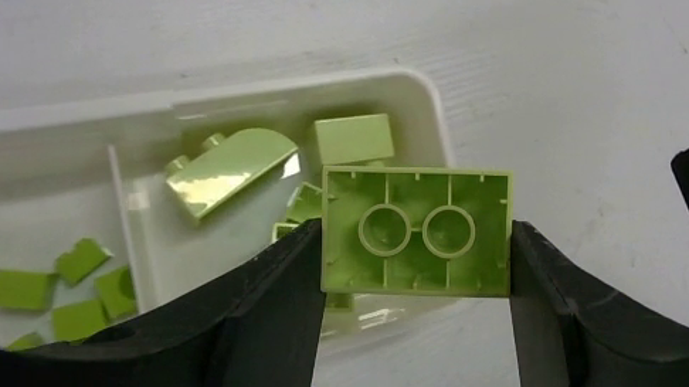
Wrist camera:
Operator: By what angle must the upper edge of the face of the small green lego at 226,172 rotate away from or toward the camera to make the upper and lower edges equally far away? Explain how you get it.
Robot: Normal (right, down, forward): (0.22, -0.15, -0.96)
Result: turn it toward the camera by 11 deg
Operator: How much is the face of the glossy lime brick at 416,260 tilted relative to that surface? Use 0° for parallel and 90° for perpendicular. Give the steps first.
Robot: Normal (right, down, forward): (-0.12, 0.00, -0.99)
Other normal: (0.22, -0.15, -0.96)
Result: 21 deg
